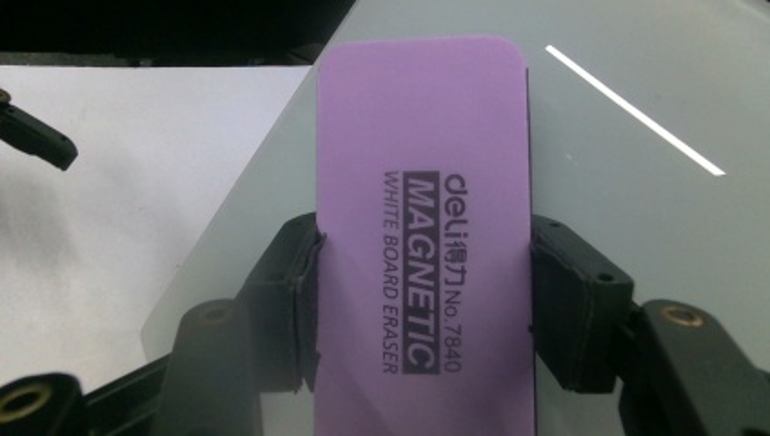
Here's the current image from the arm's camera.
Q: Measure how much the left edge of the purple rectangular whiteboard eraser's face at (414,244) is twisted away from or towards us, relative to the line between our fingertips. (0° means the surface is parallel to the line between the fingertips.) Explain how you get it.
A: Normal (right, down, forward): (-0.11, -0.05, -0.99)
Line between the fingertips: (1.00, 0.01, 0.01)
Result: 7 degrees away.
